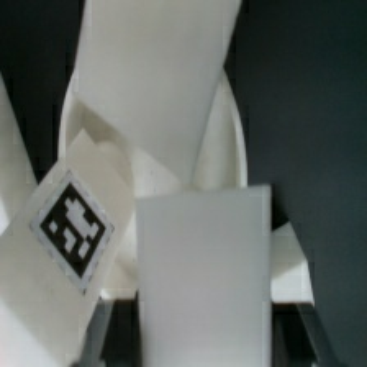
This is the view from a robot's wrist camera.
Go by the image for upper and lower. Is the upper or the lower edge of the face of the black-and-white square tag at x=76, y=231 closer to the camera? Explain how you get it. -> Normal (right, down, forward): x=0.55, y=-0.61, z=-0.58
Result: lower
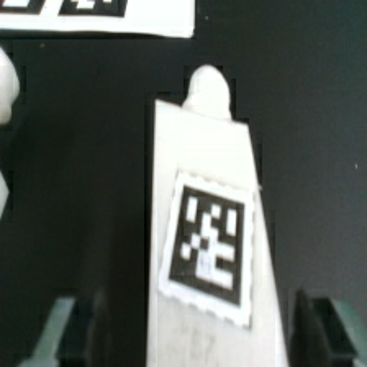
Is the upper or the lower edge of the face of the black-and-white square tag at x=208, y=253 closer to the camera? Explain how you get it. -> Normal (right, down, forward): x=0.00, y=-0.65, z=-0.76
Result: lower
